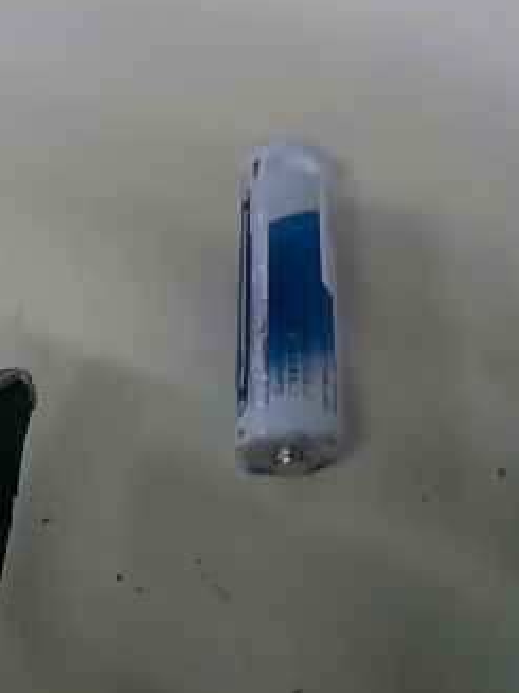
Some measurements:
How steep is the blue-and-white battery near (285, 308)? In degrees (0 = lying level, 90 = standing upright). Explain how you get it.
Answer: Ends: upper (281, 140); lower (289, 473)
Axis, lower to upper (right, down, forward): (0.00, -0.84, 0.54)
Up: (-0.01, -0.51, -0.86)
Result: 2°
